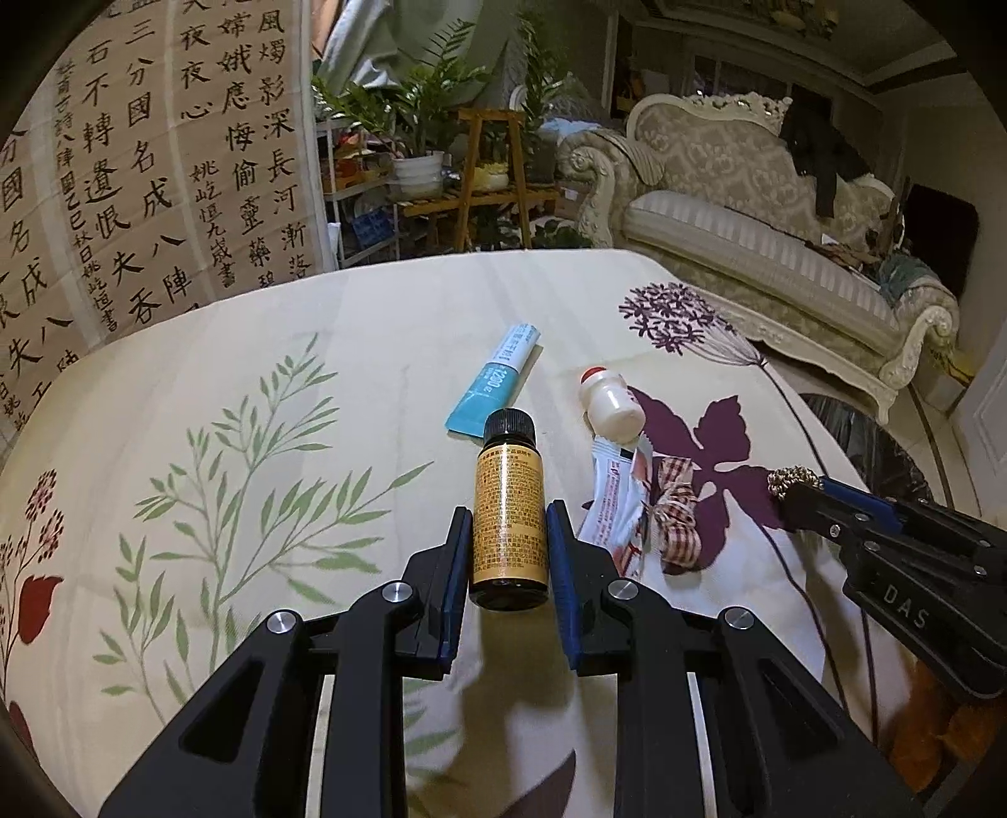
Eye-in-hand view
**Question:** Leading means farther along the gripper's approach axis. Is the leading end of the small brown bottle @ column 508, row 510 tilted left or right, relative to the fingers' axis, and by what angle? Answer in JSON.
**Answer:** {"direction": "none", "degrees": 0}

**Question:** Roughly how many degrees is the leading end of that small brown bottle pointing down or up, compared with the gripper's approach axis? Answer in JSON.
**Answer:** {"direction": "up", "degrees": 30}

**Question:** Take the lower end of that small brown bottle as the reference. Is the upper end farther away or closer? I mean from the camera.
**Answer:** Farther away

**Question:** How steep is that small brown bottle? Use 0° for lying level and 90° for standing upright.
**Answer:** 1°

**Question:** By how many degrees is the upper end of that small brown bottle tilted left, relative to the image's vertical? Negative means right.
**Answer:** 0

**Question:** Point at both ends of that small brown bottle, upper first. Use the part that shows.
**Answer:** column 507, row 407 and column 509, row 612

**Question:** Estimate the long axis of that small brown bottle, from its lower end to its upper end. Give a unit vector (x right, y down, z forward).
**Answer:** [0.00, -0.69, 0.73]

